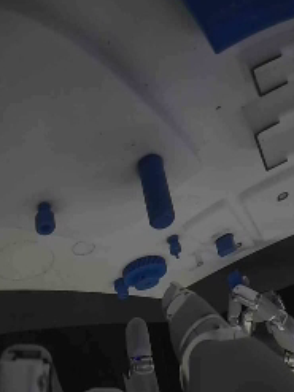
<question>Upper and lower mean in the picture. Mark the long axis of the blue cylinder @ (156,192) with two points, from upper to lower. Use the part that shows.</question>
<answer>(147,155) and (164,228)</answer>
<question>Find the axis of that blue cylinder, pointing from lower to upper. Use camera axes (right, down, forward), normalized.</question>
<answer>x=-0.23, y=-0.81, z=0.54</answer>
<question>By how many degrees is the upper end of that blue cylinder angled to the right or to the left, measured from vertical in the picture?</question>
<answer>to the left by 13 deg</answer>
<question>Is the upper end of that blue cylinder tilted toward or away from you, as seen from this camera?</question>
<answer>away from me</answer>
